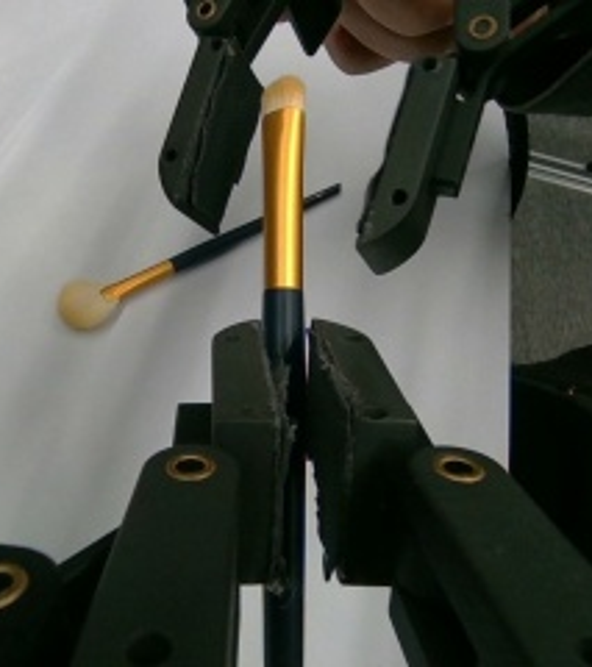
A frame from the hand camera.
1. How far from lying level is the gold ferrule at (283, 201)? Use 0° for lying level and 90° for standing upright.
24 degrees
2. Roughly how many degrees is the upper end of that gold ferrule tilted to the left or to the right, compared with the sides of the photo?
0 degrees
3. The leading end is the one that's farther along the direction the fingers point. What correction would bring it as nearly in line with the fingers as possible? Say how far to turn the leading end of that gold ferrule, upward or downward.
Turn it 64 degrees downward
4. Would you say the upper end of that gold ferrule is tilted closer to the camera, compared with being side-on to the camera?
Nope
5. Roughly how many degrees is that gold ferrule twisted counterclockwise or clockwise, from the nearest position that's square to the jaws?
1 degree clockwise
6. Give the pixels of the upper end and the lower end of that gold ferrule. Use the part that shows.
(284, 109) and (282, 287)
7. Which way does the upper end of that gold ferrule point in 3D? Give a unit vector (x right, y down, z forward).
[0.01, -0.99, 0.14]
